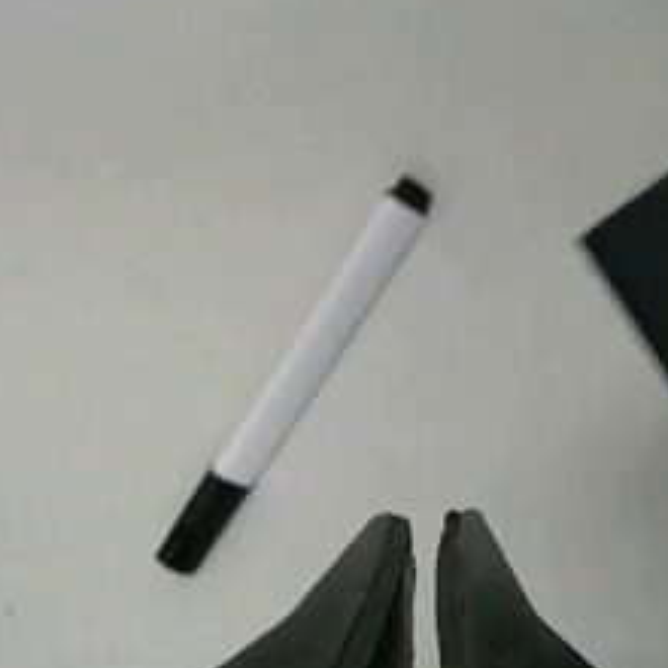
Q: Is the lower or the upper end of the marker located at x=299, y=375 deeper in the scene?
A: the lower end
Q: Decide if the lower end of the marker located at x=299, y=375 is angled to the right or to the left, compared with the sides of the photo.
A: to the left
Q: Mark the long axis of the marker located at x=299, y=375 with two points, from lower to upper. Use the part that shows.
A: x=172, y=569 and x=423, y=185
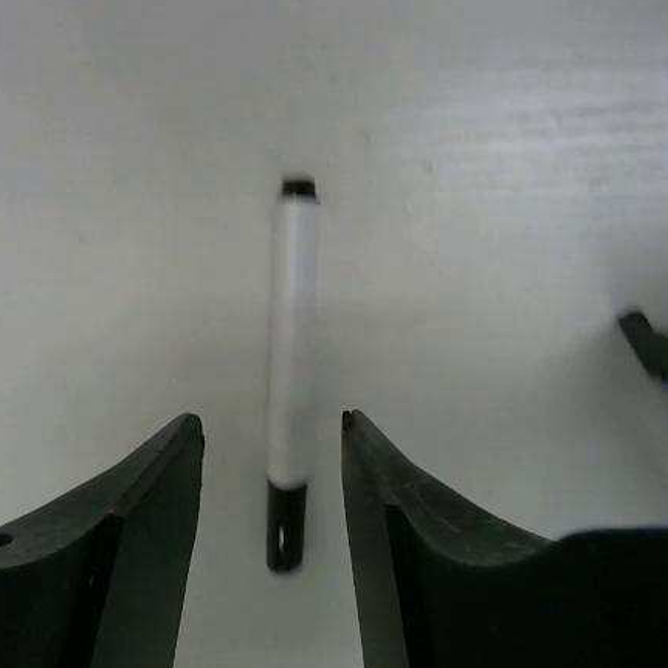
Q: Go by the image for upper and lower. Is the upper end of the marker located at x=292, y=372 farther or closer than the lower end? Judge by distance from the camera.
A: closer
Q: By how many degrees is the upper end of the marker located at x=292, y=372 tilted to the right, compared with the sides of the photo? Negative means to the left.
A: 2
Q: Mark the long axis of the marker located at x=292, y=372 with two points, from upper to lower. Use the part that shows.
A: x=300, y=177 and x=285, y=571
